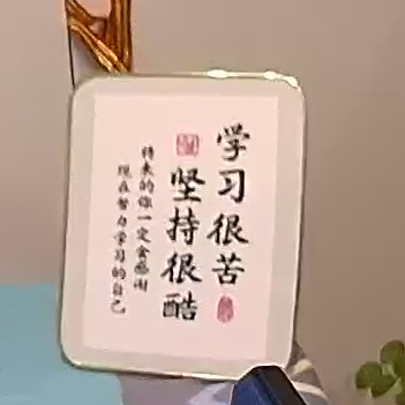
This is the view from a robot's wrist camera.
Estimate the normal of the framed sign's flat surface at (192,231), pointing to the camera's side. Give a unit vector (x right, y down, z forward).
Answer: [-0.09, -0.02, -1.00]
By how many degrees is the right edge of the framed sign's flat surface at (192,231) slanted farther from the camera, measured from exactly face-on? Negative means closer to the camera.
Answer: -6
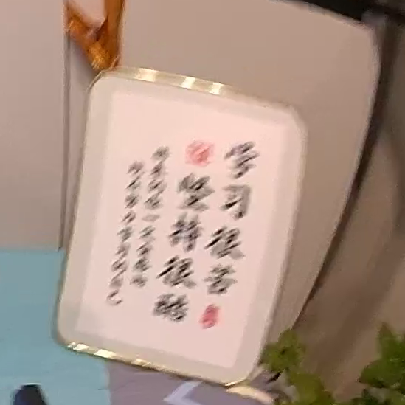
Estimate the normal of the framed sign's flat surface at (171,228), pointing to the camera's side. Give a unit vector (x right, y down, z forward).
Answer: [0.12, 0.05, -0.99]
